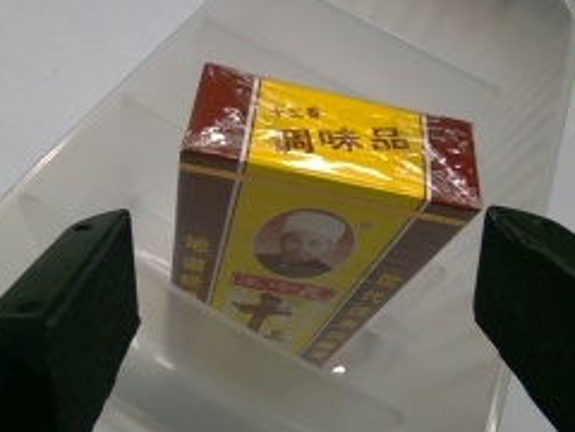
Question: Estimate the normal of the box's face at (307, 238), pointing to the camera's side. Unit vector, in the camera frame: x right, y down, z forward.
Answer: (-0.08, 0.84, -0.53)

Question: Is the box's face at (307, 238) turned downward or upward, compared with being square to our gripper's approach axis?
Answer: down

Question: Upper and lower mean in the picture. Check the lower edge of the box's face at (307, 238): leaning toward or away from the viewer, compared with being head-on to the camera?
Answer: away

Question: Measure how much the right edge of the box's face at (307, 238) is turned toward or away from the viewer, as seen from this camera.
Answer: 7° toward

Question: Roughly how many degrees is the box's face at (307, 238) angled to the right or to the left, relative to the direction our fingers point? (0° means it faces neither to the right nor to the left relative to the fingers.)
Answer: 8° left

